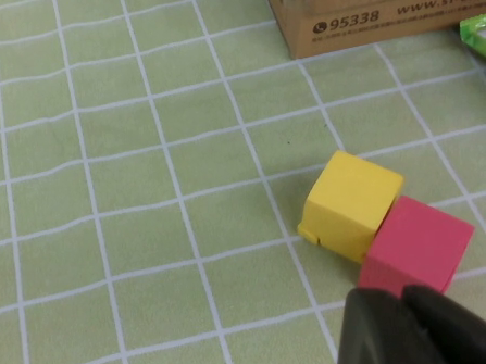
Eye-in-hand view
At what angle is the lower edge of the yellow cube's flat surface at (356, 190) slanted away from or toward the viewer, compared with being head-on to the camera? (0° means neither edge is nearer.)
toward the viewer by 33°

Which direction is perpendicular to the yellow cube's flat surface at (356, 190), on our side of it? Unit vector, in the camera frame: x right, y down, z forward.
x=-0.01, y=-0.54, z=-0.84

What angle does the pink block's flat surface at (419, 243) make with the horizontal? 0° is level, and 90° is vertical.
2°

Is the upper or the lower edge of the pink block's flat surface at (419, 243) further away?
the upper edge

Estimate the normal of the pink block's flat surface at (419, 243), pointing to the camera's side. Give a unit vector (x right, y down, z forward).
x=0.01, y=-0.55, z=-0.84

